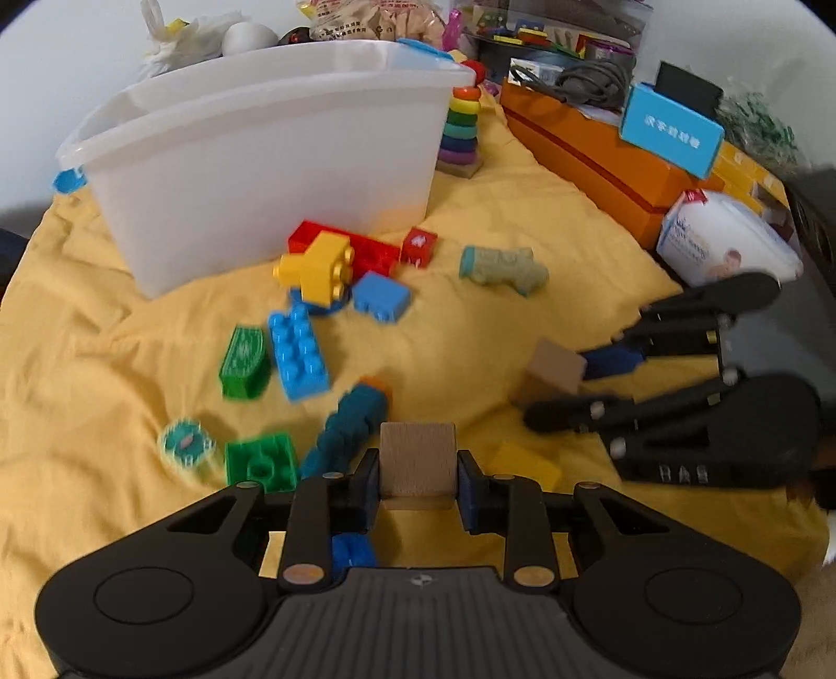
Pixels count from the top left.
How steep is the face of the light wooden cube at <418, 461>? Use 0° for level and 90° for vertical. 9 degrees
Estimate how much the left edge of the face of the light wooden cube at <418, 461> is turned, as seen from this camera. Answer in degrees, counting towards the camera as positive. -2
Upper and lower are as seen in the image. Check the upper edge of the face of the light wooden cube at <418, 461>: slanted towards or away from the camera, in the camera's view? away
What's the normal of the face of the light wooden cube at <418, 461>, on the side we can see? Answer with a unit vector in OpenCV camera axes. (-0.03, -0.57, -0.82)
